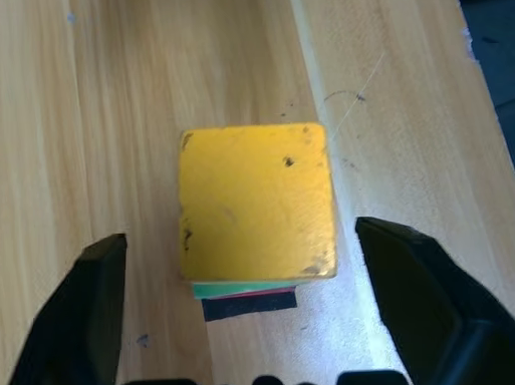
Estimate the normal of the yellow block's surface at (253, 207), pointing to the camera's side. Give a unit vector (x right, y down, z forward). [0.04, -0.23, -0.97]
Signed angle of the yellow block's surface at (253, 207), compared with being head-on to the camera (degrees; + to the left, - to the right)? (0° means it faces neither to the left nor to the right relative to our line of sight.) -2
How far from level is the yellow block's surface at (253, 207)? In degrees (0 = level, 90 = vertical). 2°
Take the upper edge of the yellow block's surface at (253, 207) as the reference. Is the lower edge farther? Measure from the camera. no
